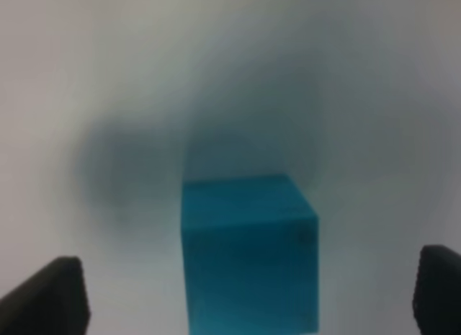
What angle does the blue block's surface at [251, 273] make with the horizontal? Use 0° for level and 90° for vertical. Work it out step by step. Normal (right, down, forward): (0.11, 0.21, -0.97)
Up: (0.11, 0.23, -0.97)
Result: 1 degree.
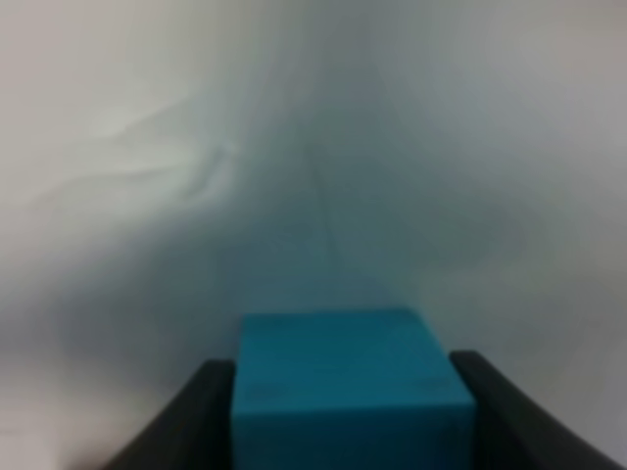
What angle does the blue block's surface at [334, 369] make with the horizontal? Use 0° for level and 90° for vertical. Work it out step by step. Normal (right, down, forward): (-0.02, -0.96, -0.28)
Up: (0.10, 0.24, -0.97)
Result: 88 degrees.
